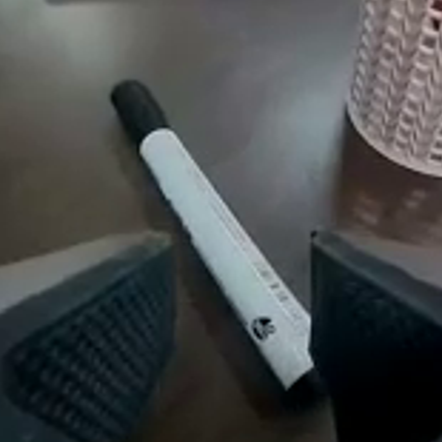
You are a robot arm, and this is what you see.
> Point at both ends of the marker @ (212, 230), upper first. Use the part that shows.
(122, 81) and (319, 383)
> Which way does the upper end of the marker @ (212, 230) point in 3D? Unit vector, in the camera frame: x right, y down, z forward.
x=-0.48, y=-0.72, z=0.50
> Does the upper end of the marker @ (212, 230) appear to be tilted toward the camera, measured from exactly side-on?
no
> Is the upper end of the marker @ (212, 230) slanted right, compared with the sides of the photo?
no
